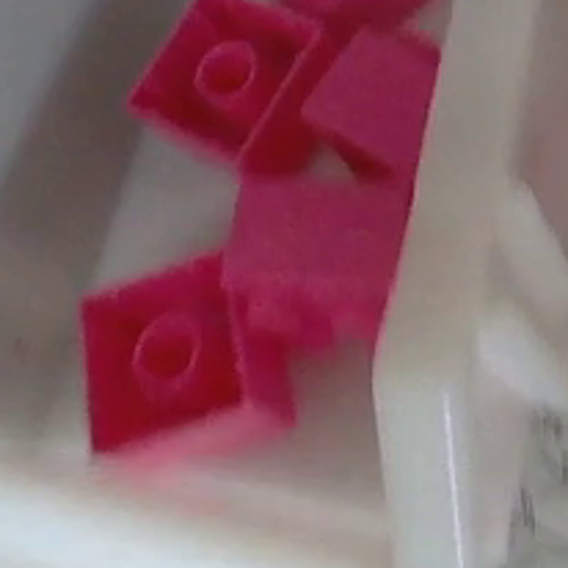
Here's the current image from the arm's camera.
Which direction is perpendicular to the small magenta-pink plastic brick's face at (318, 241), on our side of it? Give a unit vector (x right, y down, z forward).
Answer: (-0.31, -0.32, -0.89)
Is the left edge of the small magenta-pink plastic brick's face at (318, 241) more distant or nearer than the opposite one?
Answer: More distant
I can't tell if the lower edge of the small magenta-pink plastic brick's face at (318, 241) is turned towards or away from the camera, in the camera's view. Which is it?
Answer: Towards
